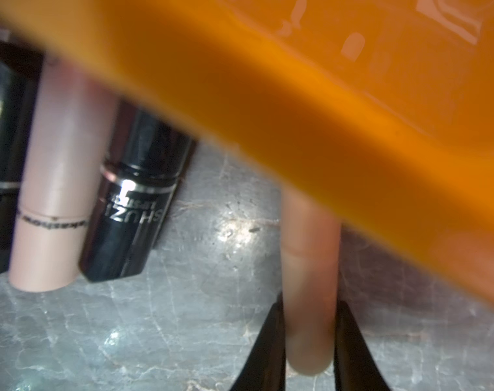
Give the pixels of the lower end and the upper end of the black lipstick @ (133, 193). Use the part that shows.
(106, 281) and (157, 114)

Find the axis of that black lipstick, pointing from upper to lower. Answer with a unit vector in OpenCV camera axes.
[-0.38, 0.86, 0.33]

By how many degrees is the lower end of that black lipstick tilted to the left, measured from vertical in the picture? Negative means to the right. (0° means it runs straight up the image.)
17

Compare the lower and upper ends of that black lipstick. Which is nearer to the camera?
Upper.

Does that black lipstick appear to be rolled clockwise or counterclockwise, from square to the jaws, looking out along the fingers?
CW.

